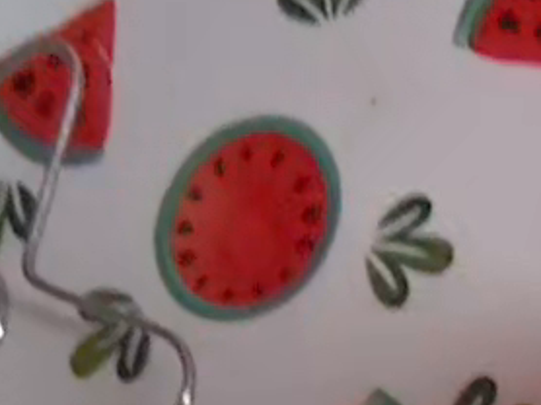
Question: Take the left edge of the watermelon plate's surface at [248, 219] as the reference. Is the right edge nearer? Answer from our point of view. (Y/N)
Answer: Y

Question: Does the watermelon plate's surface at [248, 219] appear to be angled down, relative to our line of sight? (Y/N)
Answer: N

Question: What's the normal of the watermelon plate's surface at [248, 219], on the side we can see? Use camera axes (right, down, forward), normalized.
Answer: (-0.49, -0.48, -0.73)

